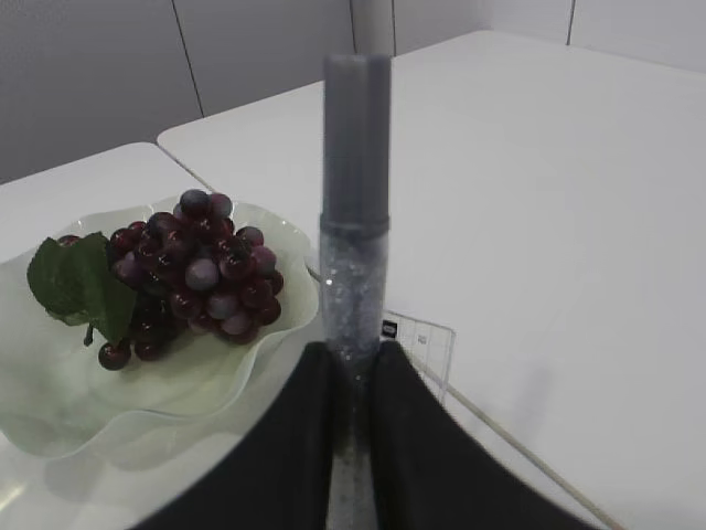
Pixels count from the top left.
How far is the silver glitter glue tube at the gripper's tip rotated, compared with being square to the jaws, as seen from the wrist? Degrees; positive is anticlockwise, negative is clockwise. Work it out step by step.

Ends: upper column 356, row 55; lower column 351, row 529
Axis, lower to upper (right, down, forward): [0.01, -0.94, -0.35]
Fingers: [-0.02, -0.45, 0.89]
Result: 0

